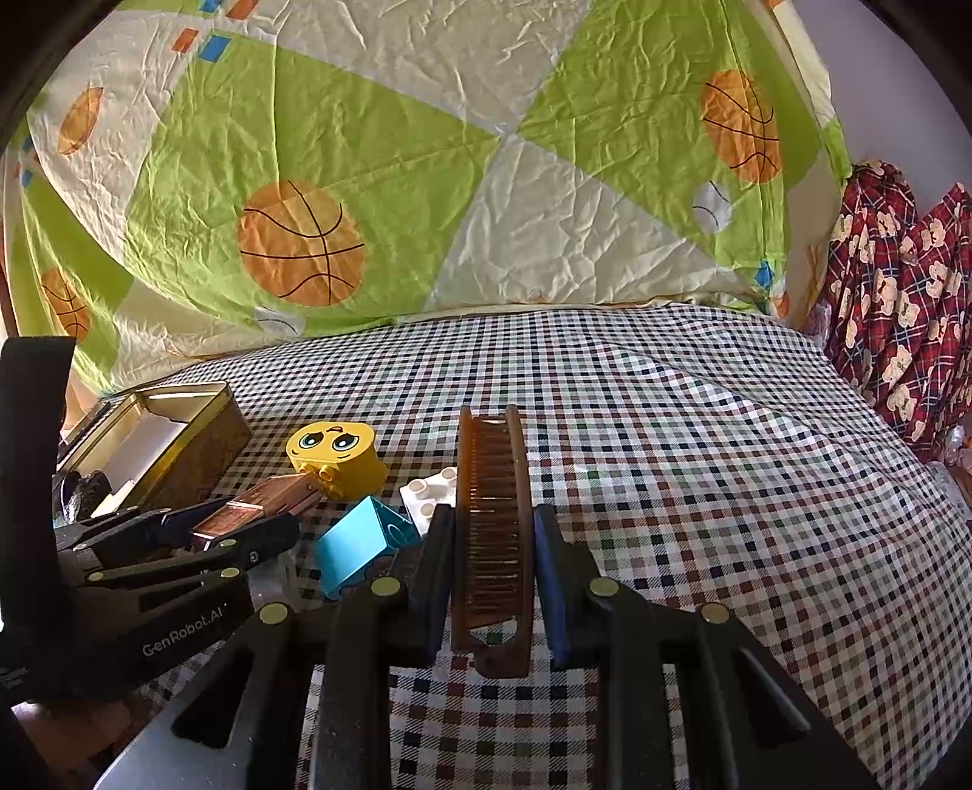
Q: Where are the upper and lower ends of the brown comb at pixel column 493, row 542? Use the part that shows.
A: column 497, row 405 and column 489, row 677
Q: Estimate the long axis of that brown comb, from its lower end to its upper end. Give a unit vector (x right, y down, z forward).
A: [0.04, -0.73, 0.69]
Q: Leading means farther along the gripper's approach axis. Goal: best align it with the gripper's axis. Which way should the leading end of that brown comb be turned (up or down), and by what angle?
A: Turn it down by 35 deg
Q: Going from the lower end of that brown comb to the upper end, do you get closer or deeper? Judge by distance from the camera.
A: Deeper
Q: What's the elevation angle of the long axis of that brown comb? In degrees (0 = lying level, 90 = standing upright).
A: 14 deg
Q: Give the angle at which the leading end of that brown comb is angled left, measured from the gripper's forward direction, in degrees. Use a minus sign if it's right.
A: -2
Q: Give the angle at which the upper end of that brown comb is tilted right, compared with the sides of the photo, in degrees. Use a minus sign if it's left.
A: 2
